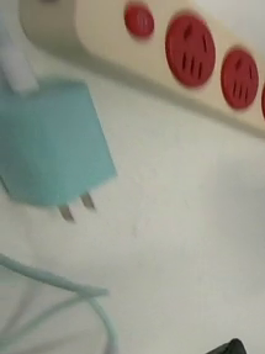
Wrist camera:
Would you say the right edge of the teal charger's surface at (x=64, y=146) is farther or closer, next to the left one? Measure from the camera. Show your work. Normal (right, down, forward): (0.67, 0.10, -0.73)
Result: farther
